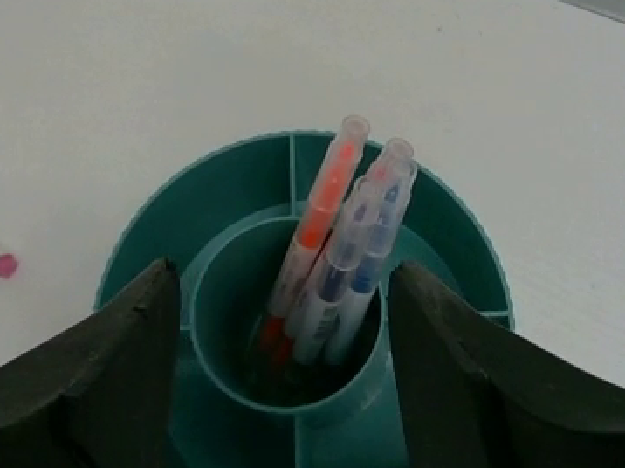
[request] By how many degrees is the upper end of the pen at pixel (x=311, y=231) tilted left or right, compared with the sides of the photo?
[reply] Right by 23°
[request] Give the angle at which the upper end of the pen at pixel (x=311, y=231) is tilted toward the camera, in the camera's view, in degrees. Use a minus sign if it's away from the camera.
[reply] 50
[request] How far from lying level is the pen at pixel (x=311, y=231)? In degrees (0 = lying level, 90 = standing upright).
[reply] 61°
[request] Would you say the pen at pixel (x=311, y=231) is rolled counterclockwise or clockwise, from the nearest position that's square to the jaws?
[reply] Clockwise
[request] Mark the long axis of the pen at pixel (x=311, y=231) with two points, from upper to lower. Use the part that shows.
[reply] (x=360, y=116) and (x=260, y=349)
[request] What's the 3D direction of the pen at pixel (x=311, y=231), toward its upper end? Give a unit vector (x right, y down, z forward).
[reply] (0.26, -0.61, -0.75)
